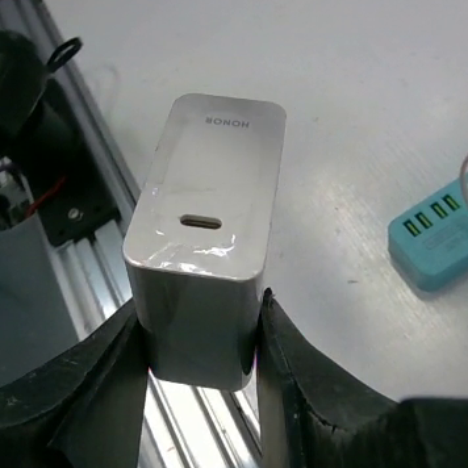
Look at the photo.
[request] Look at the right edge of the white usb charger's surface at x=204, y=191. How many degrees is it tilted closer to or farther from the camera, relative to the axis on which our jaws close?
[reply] 0 degrees.
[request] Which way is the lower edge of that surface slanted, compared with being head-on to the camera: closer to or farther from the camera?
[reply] Closer.
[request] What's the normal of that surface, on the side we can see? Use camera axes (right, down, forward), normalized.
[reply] x=0.01, y=-0.59, z=-0.81
